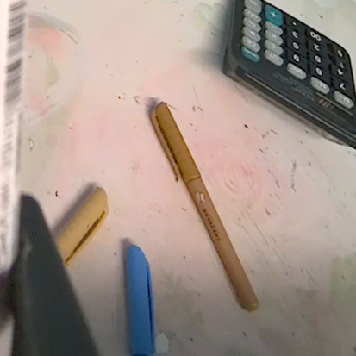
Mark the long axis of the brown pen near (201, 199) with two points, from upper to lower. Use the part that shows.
(155, 105) and (255, 310)

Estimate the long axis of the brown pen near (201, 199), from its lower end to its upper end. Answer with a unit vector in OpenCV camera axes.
x=-0.43, y=-0.89, z=0.16

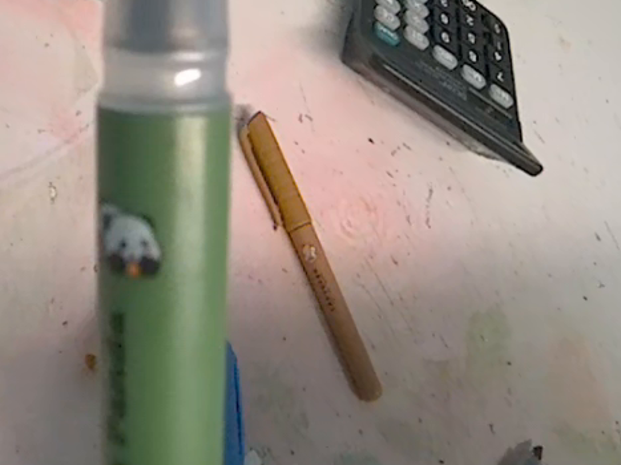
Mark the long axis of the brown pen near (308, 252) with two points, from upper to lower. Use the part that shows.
(246, 115) and (375, 399)

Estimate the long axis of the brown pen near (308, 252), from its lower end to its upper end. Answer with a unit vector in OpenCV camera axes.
x=-0.44, y=-0.90, z=0.06

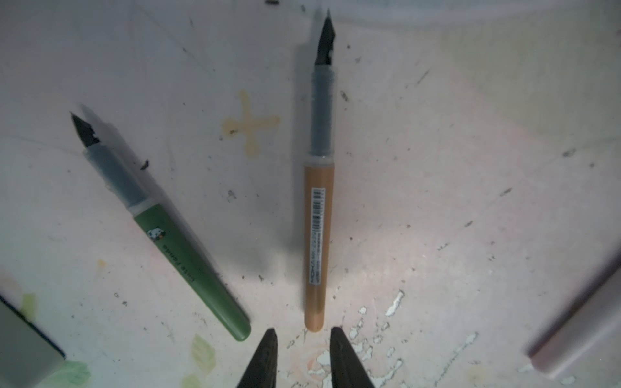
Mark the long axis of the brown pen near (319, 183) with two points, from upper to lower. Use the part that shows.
(326, 10) and (314, 331)

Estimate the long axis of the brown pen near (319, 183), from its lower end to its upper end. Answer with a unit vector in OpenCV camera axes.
x=0.03, y=-0.98, z=-0.22

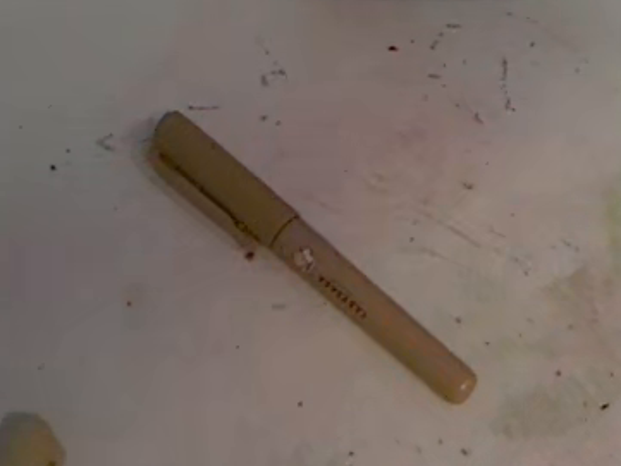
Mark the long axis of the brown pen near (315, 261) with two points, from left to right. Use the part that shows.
(152, 127) and (473, 391)

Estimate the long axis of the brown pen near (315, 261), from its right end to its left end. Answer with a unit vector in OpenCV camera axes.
x=-0.74, y=-0.60, z=0.31

